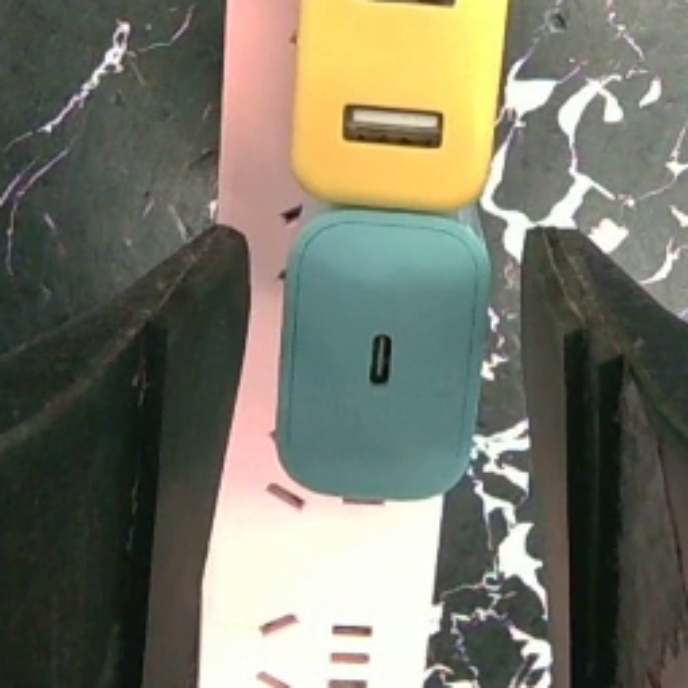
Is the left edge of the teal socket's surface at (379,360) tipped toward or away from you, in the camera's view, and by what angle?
Away by 1 degree
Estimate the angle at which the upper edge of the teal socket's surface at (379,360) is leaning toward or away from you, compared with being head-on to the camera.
Toward by 26 degrees
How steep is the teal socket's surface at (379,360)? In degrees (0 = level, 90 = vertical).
1 degree
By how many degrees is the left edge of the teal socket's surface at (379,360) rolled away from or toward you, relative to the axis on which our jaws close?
0 degrees
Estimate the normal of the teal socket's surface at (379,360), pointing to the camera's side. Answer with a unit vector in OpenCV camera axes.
(-0.05, 0.42, -0.90)
